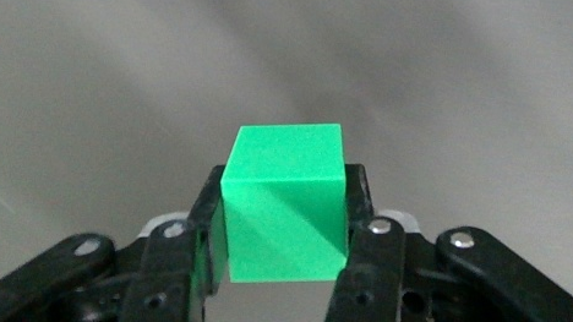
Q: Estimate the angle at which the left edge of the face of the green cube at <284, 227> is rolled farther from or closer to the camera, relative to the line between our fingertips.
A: farther from the camera by 1°
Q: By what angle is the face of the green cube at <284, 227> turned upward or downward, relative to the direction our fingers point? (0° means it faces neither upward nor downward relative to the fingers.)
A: downward by 5°
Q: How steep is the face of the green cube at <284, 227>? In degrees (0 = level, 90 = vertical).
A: 10°
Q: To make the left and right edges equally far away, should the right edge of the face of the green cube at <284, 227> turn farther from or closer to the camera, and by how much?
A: turn it farther from the camera by 6°
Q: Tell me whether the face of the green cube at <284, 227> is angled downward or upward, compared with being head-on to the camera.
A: downward
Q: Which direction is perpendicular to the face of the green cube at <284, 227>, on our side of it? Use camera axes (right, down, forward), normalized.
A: x=-0.09, y=0.43, z=-0.90
